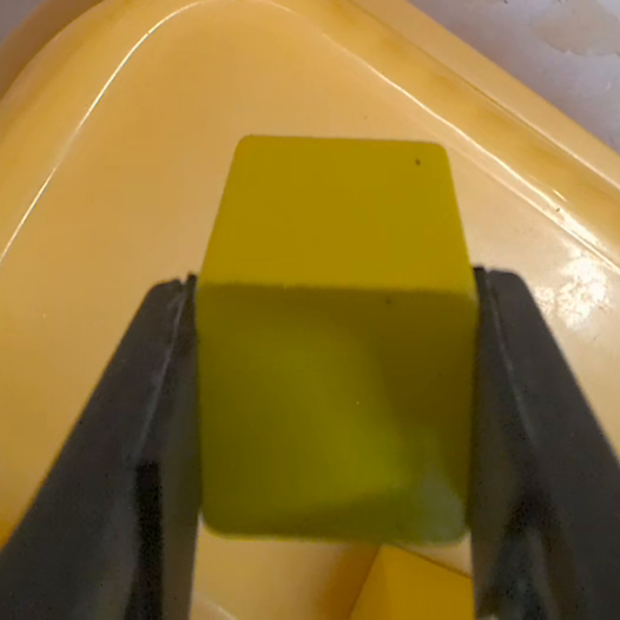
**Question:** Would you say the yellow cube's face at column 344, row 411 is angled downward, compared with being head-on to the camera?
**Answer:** yes

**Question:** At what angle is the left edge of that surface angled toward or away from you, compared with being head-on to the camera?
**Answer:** 1 deg away

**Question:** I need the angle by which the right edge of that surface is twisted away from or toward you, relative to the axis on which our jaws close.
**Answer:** 2 deg toward

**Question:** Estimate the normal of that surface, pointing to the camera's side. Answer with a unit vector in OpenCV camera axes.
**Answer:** [-0.05, 0.50, -0.87]

